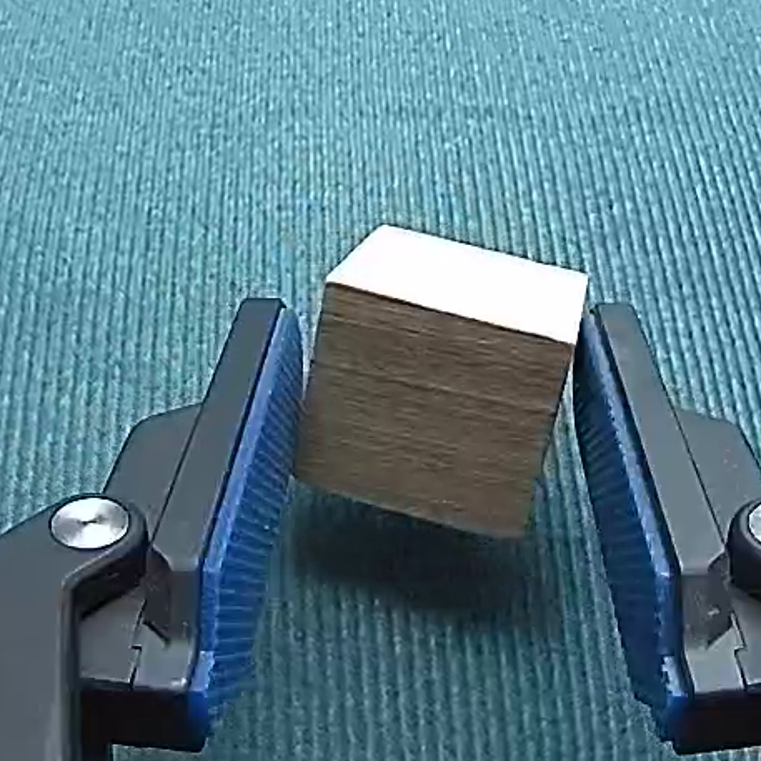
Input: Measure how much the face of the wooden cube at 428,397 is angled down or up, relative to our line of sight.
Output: down by 25°
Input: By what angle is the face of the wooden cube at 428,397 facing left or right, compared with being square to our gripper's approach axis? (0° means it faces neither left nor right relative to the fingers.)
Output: left by 12°
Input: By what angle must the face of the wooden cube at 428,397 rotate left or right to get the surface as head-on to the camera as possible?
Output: turn it right by 12°
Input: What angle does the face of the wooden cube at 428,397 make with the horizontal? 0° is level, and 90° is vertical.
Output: 50°
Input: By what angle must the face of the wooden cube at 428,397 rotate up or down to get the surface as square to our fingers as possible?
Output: turn it down by 10°
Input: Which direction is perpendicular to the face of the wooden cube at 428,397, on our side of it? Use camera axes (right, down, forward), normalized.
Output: [-0.24, 0.39, -0.89]
